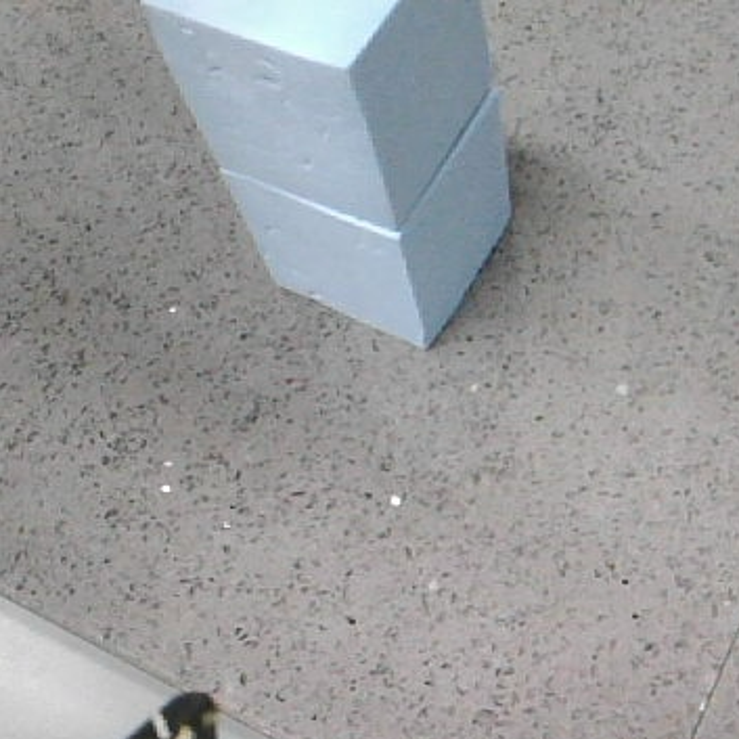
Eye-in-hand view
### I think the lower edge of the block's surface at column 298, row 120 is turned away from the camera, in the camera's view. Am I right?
Yes.

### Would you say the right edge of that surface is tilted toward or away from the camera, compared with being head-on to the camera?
Toward the camera.

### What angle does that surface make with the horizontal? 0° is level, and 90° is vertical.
89°.

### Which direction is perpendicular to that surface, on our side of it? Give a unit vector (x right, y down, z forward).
(-0.47, 0.81, -0.35)

